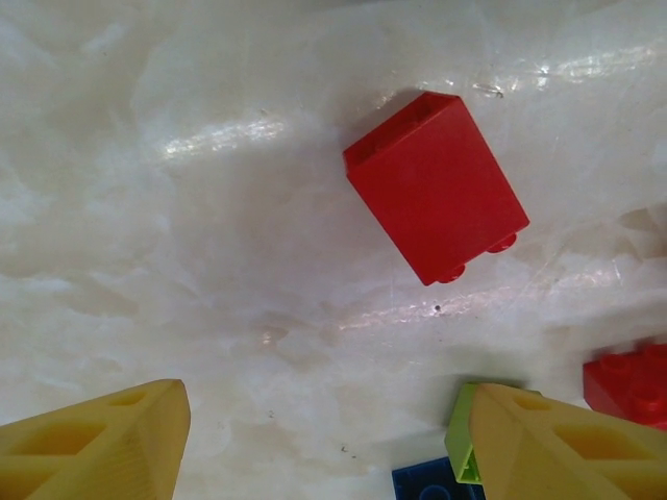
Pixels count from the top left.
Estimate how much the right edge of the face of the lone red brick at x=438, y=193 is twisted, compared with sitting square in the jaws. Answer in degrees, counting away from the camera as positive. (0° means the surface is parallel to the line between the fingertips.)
0
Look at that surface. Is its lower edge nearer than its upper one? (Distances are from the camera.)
no
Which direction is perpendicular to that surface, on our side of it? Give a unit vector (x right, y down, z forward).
(0.00, 0.38, -0.92)
